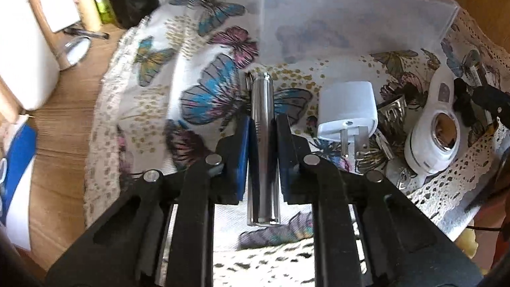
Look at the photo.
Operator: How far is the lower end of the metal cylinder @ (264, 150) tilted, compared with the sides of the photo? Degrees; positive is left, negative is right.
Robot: 0
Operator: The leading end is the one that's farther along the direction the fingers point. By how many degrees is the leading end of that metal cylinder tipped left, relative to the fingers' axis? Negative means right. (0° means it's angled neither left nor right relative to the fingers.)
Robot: 0
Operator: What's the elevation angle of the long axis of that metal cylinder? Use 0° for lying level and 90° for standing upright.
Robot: 10 degrees
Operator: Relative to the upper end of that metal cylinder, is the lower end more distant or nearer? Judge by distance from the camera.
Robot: nearer
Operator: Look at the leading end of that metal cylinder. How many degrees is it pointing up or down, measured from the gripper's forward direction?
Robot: 22 degrees up
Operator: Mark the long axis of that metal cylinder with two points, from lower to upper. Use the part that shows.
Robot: (264, 225) and (263, 72)
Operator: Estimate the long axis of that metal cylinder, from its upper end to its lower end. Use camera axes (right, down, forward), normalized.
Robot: x=-0.03, y=0.85, z=-0.53
